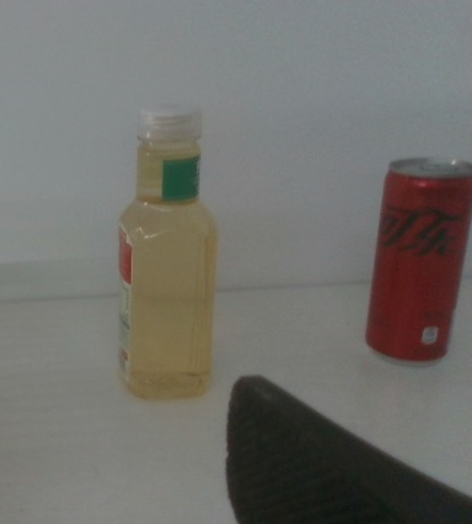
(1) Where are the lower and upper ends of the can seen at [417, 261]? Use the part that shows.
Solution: [407, 361] and [427, 158]
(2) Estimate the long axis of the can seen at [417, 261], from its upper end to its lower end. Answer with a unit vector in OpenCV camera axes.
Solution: (0.01, 0.92, 0.39)
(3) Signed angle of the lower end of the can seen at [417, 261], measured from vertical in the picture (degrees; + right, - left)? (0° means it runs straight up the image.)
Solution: -5
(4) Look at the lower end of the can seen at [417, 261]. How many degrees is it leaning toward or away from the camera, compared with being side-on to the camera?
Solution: 23 deg away from the camera
